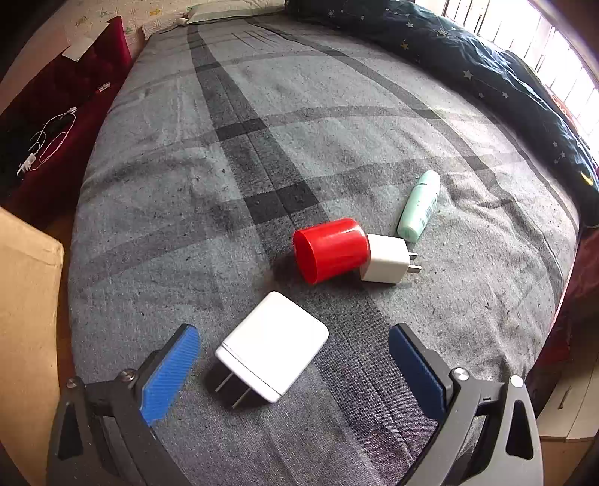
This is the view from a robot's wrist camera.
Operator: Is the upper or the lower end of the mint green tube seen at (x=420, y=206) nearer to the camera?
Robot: Lower
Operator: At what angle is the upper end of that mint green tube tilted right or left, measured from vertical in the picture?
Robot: Right by 23°
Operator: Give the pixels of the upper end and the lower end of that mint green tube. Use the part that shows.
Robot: (x=433, y=170) and (x=404, y=240)
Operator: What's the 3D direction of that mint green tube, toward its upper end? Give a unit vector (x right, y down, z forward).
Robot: [0.57, -0.73, 0.37]
